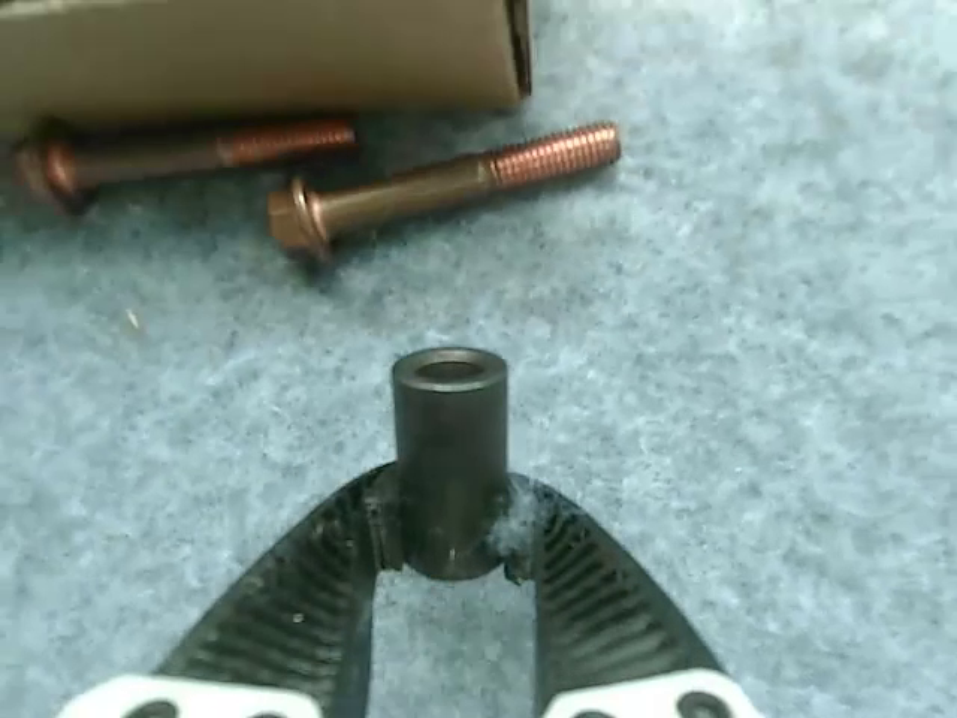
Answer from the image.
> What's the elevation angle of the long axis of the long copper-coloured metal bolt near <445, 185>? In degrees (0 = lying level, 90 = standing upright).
5°
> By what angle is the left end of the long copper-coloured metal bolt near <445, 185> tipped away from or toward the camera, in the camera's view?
1° away from the camera
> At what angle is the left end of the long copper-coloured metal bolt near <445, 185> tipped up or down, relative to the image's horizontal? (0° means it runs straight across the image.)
15° down
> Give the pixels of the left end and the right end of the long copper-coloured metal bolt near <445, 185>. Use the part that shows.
<271, 232> and <618, 137>
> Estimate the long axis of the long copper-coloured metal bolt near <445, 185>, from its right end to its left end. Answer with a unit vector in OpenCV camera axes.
(-0.96, 0.26, 0.04)
